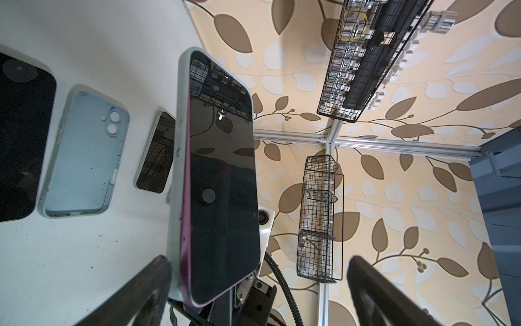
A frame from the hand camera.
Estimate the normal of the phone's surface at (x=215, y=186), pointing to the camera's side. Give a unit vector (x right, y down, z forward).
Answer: (0.83, -0.17, -0.53)
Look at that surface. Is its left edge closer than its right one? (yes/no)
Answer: Yes.
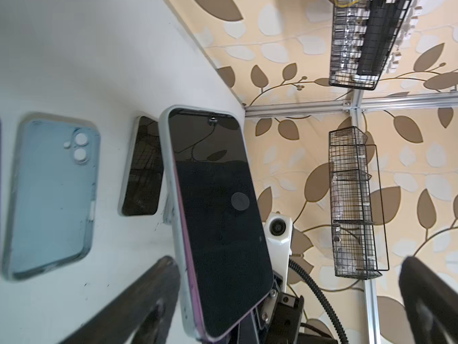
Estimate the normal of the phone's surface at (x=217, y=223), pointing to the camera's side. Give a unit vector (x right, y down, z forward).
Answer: (0.63, -0.24, -0.74)
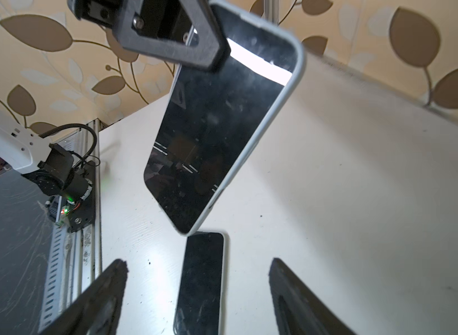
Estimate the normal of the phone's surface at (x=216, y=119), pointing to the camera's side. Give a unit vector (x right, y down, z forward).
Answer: (-0.49, 0.21, -0.85)
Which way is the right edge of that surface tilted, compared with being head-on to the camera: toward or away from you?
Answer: Toward me.
